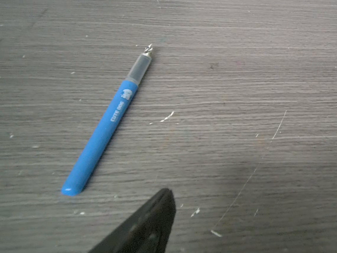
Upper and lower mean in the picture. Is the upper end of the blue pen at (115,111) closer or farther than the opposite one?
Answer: Farther.
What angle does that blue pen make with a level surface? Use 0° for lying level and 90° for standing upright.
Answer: 0 degrees.
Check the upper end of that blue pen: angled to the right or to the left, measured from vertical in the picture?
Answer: Right.
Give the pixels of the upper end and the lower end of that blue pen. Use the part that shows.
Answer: (152,45) and (68,195)
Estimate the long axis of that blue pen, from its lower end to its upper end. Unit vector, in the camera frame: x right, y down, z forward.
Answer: x=0.29, y=-0.89, z=0.37
